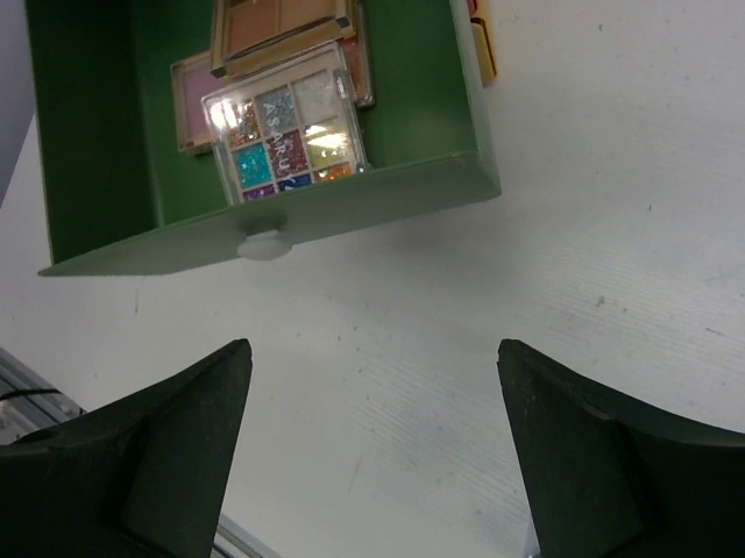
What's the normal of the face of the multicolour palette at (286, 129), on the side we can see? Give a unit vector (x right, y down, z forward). x=-0.34, y=0.13, z=-0.93
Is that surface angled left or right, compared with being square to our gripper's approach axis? left
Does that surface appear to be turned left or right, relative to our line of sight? left
